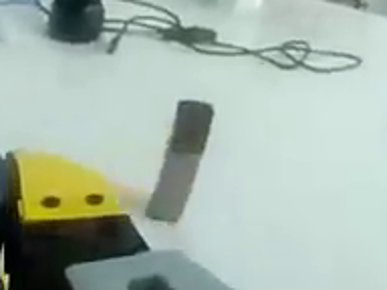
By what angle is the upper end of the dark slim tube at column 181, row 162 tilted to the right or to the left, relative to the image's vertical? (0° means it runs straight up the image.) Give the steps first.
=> Ends: upper column 198, row 101; lower column 160, row 222
Result: 18 degrees right
